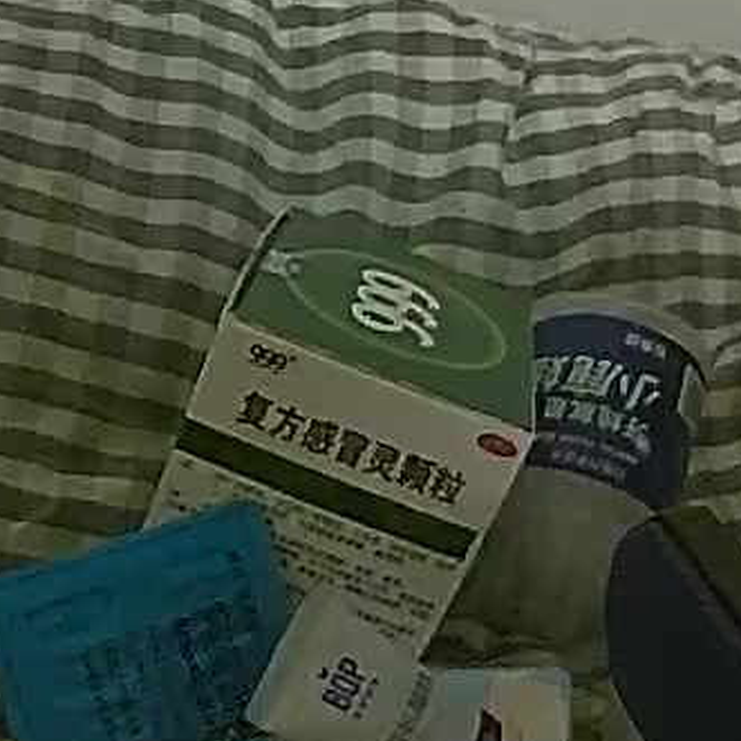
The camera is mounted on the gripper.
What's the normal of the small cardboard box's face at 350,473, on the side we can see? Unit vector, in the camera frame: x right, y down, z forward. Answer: [-0.07, 0.35, -0.93]
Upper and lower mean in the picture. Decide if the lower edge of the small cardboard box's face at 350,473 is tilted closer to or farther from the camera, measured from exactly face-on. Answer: Farther
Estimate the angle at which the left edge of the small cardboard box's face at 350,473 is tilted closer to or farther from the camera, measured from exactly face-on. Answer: Farther by 6°
